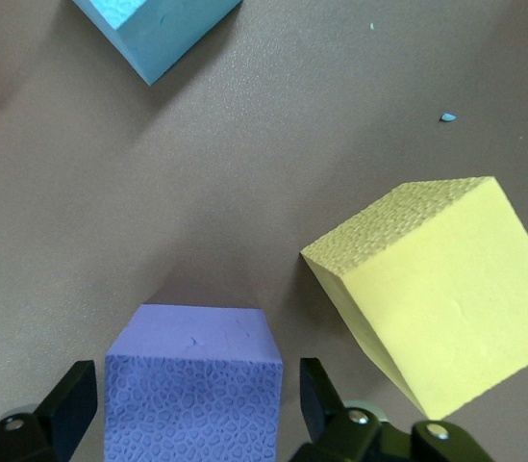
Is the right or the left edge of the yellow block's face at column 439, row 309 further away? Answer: Right
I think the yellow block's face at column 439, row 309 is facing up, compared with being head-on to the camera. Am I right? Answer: No
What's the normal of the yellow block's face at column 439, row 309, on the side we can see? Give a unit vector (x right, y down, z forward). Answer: (0.09, 0.09, -0.99)
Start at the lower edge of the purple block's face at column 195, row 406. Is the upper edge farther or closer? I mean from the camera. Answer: Closer
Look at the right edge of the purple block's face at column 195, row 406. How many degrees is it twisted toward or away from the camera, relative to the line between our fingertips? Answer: 1° toward
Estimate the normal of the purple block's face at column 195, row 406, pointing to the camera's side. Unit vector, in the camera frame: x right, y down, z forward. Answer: (0.10, 0.08, -0.99)
